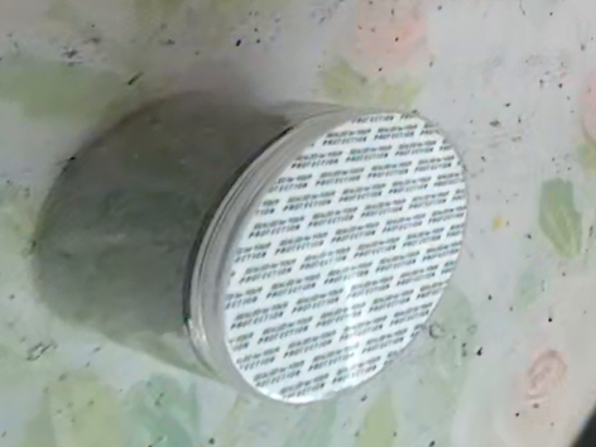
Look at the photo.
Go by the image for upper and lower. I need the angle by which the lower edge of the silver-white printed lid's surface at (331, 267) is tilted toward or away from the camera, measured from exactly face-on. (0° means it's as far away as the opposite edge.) Away from the camera by 14 deg
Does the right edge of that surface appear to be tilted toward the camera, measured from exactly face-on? Nope
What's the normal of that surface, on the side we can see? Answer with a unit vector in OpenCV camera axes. x=0.51, y=0.19, z=-0.84
